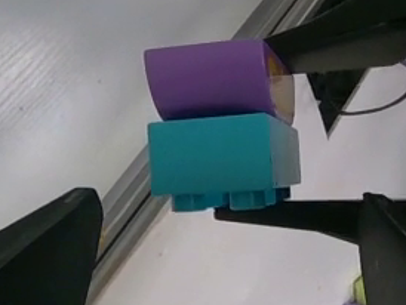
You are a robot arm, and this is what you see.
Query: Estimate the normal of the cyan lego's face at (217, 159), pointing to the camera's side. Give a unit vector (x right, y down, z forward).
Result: x=-0.26, y=-0.01, z=-0.96
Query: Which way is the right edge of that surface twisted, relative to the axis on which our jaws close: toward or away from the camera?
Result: toward
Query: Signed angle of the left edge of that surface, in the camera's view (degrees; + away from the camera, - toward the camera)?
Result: 14
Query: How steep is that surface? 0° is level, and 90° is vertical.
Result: 64 deg
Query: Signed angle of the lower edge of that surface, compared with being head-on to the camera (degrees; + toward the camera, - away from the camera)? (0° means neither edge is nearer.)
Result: 0
